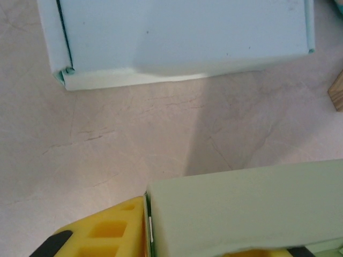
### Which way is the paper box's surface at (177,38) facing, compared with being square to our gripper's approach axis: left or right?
Right

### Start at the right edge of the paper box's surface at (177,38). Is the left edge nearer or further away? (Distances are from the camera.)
Nearer

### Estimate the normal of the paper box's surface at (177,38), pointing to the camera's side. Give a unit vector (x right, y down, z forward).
(0.42, 0.07, -0.90)

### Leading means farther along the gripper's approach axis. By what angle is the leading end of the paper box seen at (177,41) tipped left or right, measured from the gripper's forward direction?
64 deg right

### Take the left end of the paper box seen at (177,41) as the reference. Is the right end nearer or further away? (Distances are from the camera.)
Further away

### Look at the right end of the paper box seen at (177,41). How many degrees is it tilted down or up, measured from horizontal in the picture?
4 deg up

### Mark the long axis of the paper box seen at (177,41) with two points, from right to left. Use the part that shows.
(317,33) and (46,50)

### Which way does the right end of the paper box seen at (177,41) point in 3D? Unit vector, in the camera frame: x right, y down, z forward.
(0.89, -0.21, 0.39)

